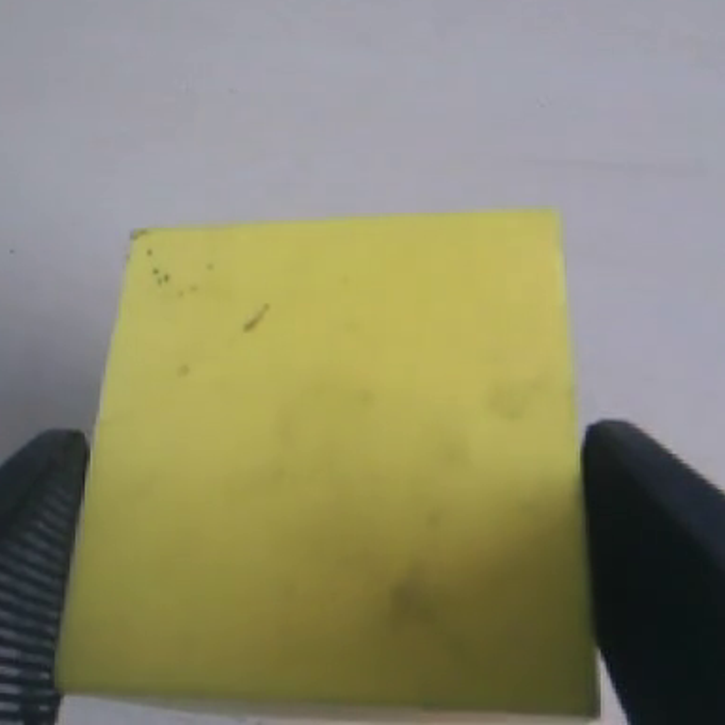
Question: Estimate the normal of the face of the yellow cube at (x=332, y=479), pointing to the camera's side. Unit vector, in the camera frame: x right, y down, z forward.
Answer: (-0.16, -0.40, -0.90)

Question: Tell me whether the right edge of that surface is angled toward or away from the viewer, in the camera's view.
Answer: toward

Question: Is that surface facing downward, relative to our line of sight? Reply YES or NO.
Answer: NO

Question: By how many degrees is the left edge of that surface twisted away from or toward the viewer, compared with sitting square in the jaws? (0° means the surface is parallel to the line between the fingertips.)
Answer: 13 deg away

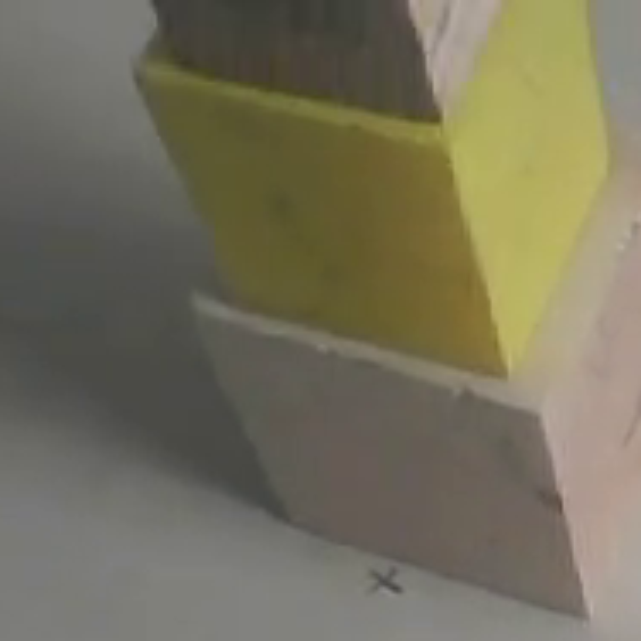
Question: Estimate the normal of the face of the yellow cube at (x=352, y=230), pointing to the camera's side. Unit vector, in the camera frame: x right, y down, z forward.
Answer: (-0.45, 0.71, -0.54)

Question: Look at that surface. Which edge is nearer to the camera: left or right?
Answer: right

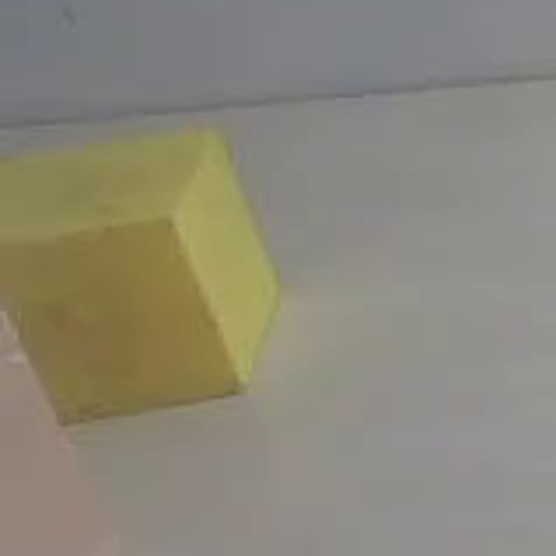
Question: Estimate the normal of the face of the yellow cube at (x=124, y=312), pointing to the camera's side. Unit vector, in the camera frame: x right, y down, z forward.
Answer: (-0.20, 0.48, -0.85)

